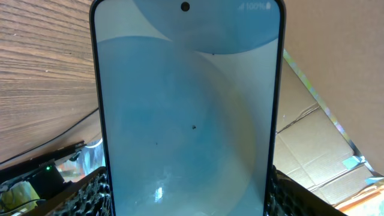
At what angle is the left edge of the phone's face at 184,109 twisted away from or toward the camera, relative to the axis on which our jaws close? Away by 1°
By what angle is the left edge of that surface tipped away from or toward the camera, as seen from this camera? Away by 3°
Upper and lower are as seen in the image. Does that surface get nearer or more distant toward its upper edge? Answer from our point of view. Nearer
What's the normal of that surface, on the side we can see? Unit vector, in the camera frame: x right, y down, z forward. (-0.02, 0.20, -0.98)
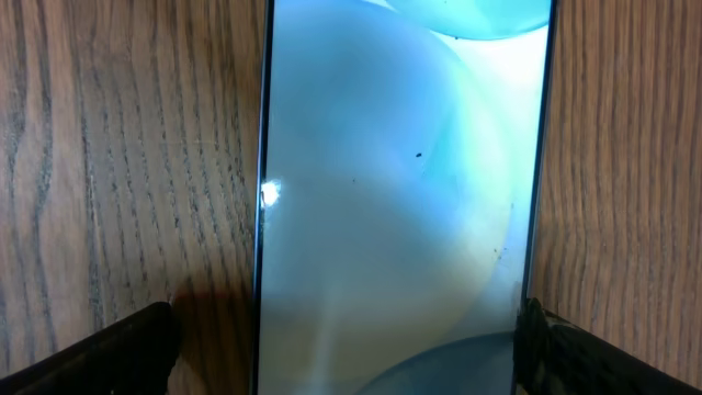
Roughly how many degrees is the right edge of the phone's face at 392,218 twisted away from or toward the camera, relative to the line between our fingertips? Away by 4°
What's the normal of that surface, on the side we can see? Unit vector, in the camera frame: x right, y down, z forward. (0.07, 0.07, -0.99)
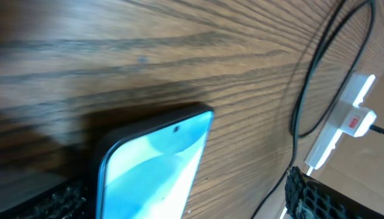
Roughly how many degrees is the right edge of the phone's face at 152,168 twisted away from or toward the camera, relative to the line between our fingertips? Away by 49°
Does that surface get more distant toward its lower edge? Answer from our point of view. Yes
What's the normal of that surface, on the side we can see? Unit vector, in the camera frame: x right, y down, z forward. (0.75, 0.39, -0.53)
